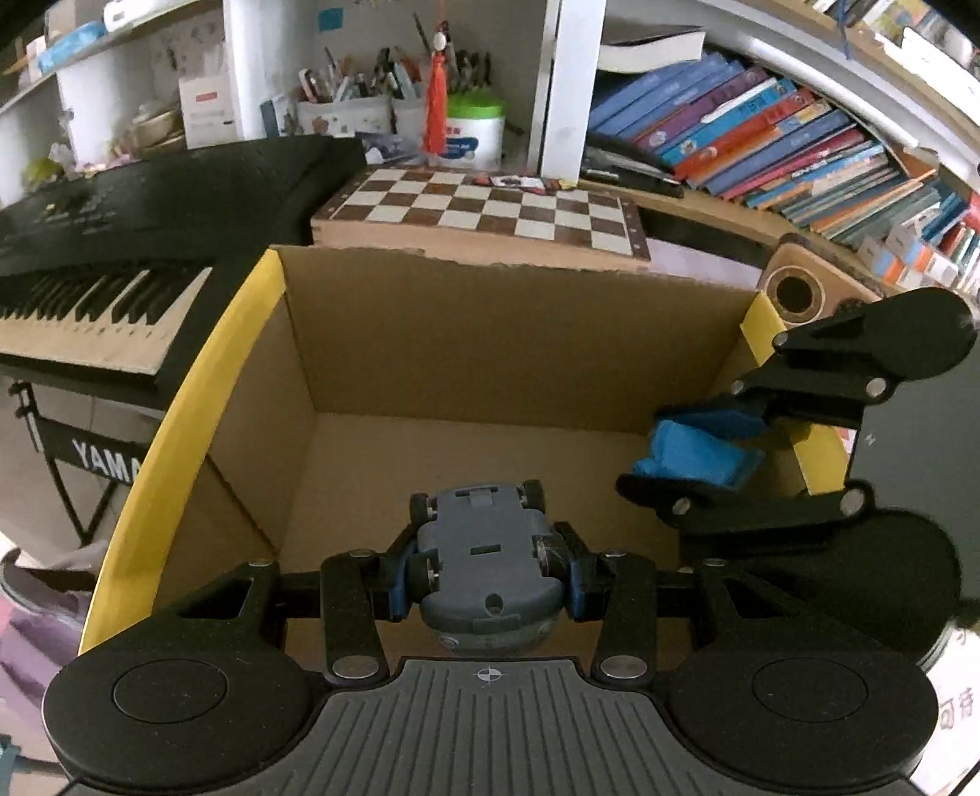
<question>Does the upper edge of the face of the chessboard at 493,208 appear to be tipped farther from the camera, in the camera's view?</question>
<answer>Yes.</answer>
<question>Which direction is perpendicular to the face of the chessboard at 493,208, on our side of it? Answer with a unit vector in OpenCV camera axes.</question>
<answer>x=0.07, y=-0.65, z=-0.75</answer>
